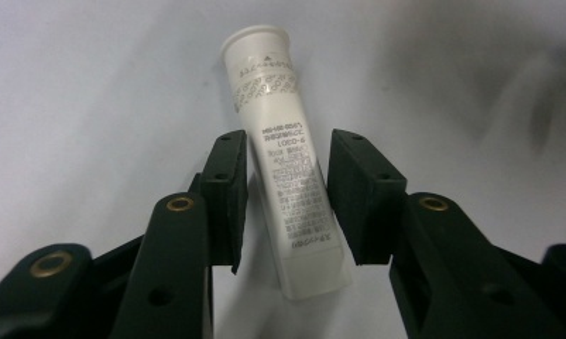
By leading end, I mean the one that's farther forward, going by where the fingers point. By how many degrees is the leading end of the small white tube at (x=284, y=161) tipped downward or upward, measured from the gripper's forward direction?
Up by 60°.
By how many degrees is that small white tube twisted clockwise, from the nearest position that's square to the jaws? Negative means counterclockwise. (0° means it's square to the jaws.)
-15
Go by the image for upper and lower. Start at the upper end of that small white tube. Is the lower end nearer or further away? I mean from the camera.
Nearer.
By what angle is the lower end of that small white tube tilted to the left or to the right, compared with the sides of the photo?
Right by 13°.
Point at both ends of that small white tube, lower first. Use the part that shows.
(x=316, y=295) and (x=252, y=26)
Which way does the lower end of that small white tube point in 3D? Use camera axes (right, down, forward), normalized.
x=0.22, y=0.96, z=-0.18
